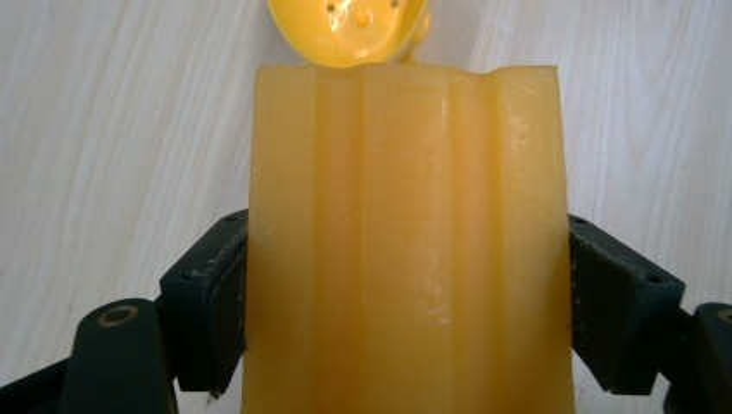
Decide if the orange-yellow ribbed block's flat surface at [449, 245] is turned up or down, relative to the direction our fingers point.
up
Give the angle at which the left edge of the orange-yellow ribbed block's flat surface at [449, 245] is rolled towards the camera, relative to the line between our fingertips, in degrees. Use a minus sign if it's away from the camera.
4
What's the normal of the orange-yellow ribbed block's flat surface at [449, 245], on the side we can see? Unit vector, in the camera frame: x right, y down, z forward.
[0.07, -0.04, -1.00]
